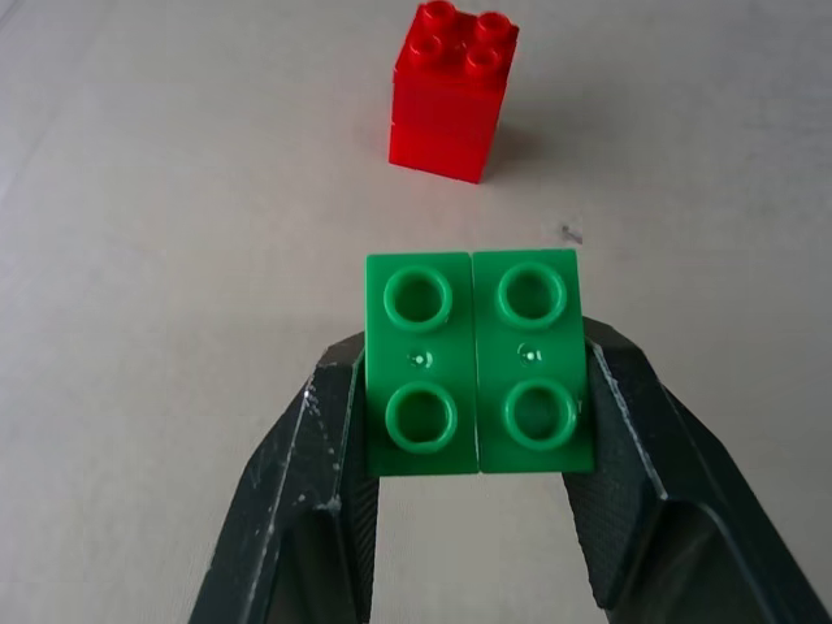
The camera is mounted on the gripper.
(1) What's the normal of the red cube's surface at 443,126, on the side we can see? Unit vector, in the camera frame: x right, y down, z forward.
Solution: [-0.22, 0.84, -0.49]
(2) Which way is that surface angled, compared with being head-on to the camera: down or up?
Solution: down
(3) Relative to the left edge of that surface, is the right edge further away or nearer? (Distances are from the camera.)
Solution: nearer
